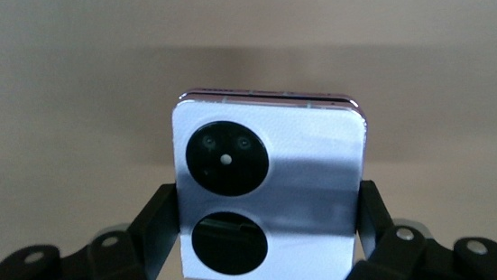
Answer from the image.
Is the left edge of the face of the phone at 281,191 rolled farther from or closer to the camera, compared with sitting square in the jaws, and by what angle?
Farther by 1°

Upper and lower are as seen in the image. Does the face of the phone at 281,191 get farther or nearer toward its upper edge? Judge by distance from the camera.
Nearer

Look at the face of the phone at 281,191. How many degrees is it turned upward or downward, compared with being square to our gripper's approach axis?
Down by 6°

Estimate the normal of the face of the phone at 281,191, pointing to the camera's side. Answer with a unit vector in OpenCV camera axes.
x=-0.13, y=0.42, z=-0.90

